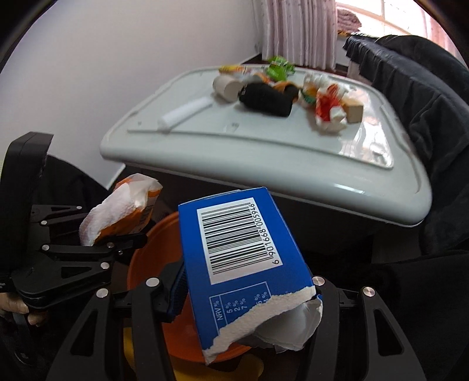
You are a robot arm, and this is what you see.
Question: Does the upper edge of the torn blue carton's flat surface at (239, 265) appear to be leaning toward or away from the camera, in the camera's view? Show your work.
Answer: Normal (right, down, forward): x=-0.08, y=-0.70, z=-0.71
Result: away from the camera

